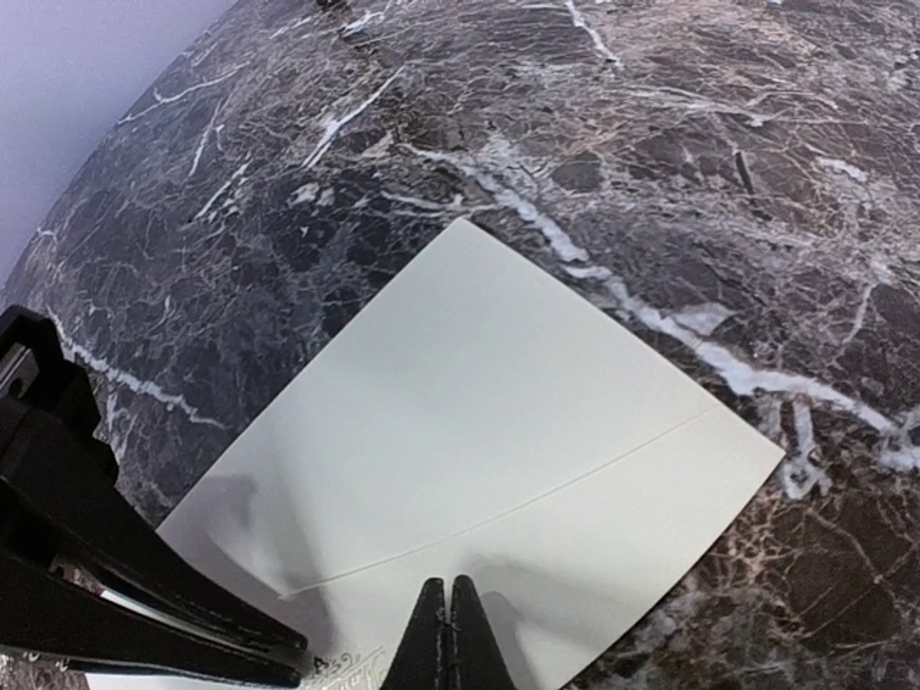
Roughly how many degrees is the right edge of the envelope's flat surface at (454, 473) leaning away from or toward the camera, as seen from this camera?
23° toward
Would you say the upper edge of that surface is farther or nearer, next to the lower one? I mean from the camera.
Farther
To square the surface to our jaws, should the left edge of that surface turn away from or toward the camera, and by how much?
Turn it 22° toward the camera
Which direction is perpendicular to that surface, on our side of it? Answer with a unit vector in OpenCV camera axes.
[-0.37, -0.44, -0.82]
